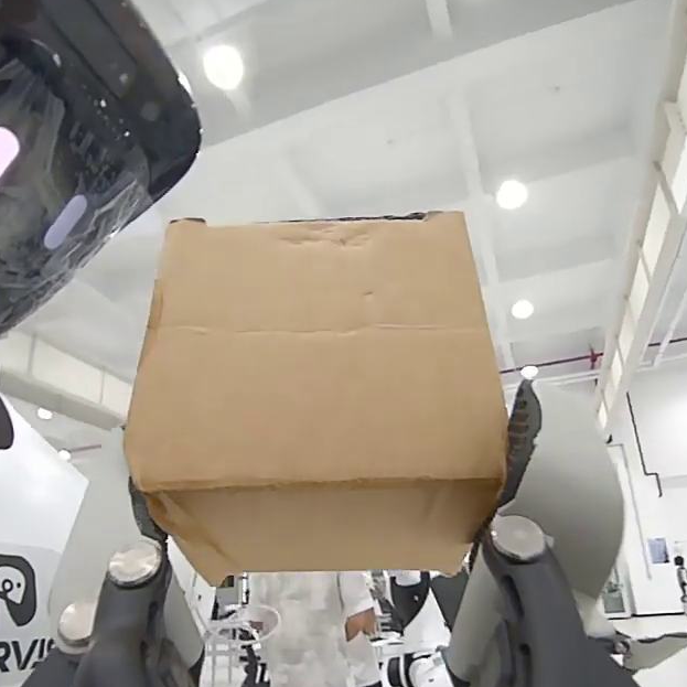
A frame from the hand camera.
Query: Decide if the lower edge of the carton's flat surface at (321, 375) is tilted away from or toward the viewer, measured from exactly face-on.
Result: Toward the viewer
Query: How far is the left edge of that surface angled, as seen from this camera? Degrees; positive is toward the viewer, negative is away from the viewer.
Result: -5
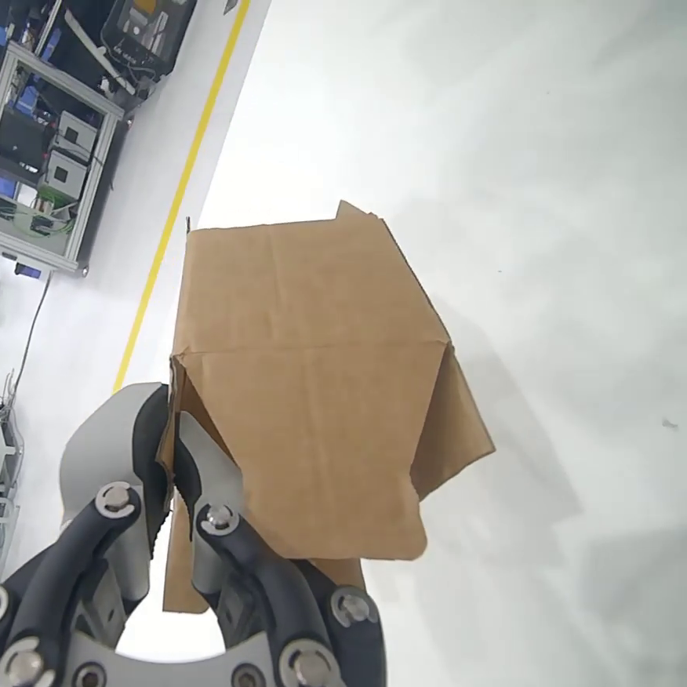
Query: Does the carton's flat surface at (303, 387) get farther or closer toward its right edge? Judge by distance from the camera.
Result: Farther
